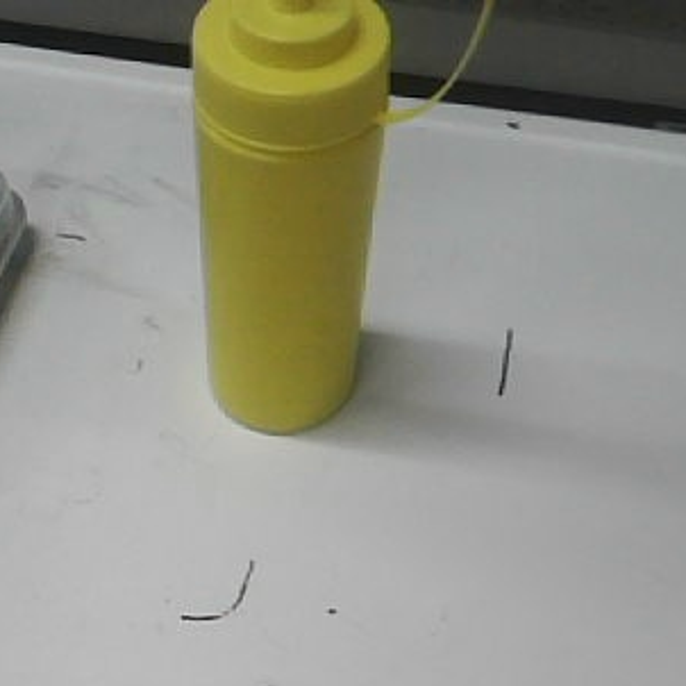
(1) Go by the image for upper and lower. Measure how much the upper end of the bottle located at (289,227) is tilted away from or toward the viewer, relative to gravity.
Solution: 0°
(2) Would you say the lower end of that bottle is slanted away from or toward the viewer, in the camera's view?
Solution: away
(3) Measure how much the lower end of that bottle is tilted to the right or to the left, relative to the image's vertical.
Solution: 2° left
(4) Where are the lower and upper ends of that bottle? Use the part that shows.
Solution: (283,432) and (296,0)
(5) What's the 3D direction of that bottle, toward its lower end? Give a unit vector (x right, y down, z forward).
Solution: x=-0.06, y=0.67, z=0.74
